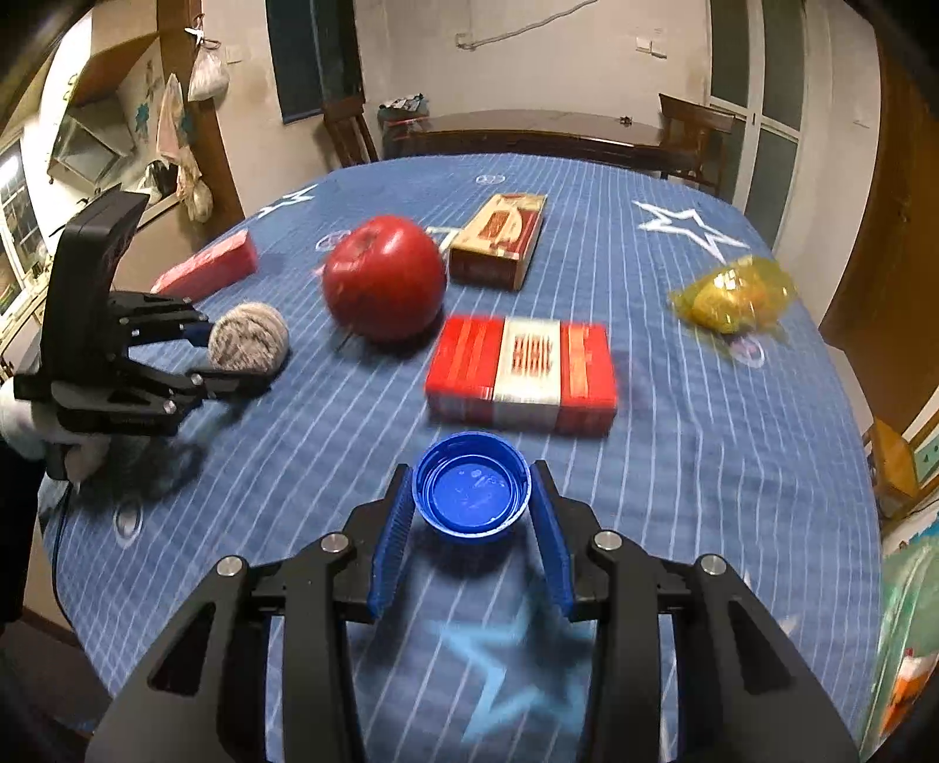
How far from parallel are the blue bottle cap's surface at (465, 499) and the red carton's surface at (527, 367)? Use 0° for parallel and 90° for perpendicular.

1°.

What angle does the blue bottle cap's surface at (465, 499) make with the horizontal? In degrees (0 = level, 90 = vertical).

2°.

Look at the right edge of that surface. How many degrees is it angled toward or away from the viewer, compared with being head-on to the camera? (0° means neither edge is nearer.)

3° toward the viewer.

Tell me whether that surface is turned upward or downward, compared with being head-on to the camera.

Upward.

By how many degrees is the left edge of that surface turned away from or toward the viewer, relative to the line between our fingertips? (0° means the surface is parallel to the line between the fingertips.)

2° away from the viewer.

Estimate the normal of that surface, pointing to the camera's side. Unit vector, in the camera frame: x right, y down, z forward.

[-0.04, -0.67, -0.74]

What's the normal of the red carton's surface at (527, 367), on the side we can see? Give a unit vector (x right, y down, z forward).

[-0.07, -0.67, -0.74]

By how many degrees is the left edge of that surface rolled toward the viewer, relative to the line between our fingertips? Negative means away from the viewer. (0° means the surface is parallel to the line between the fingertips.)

-4

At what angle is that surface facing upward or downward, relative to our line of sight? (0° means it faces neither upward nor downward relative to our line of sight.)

44° upward.

